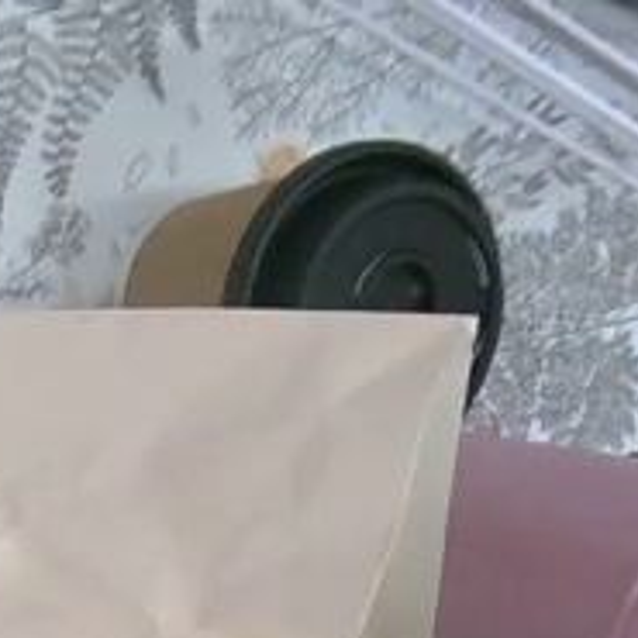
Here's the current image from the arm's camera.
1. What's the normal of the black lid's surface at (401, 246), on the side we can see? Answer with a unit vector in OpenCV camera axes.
x=0.60, y=0.10, z=-0.79
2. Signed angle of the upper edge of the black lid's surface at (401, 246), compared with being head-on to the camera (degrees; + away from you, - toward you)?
-5
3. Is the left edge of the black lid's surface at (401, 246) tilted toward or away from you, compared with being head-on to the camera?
Toward
